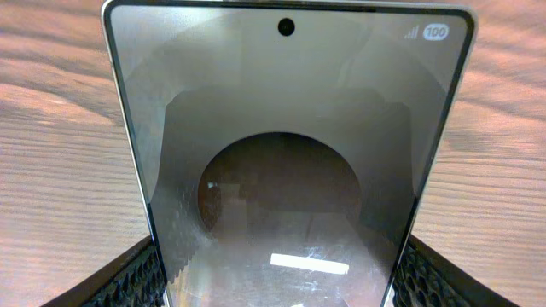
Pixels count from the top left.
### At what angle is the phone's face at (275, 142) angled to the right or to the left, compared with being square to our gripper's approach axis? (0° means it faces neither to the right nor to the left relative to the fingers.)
Left by 1°.

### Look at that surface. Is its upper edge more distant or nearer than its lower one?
Nearer.

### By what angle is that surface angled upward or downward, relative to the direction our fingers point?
0°.

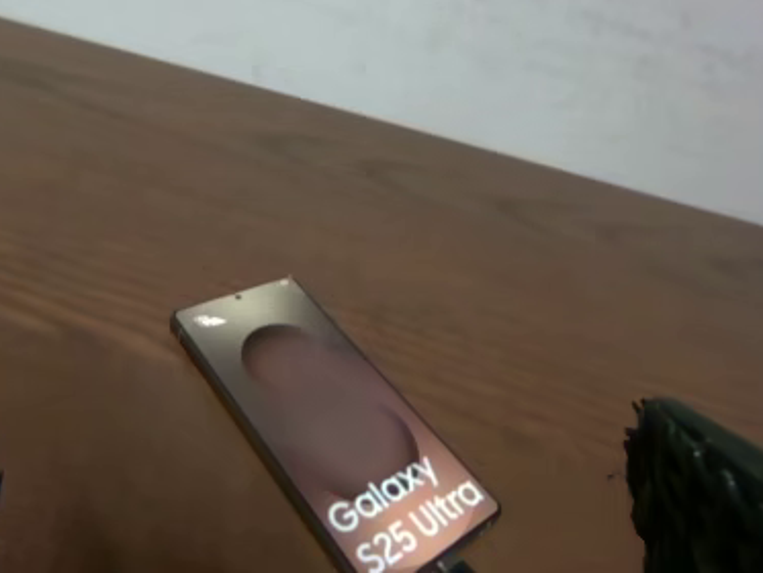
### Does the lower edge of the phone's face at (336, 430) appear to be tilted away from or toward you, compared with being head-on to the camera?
Toward.

